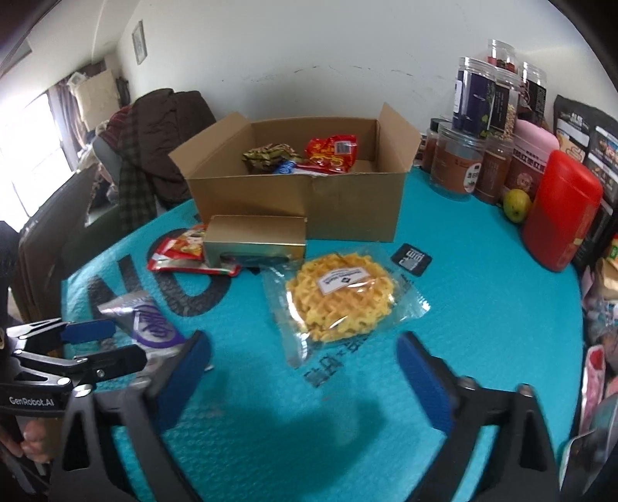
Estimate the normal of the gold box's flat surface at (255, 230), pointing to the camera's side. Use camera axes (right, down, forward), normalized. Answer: x=0.04, y=-0.71, z=-0.70
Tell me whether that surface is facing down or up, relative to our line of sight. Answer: up
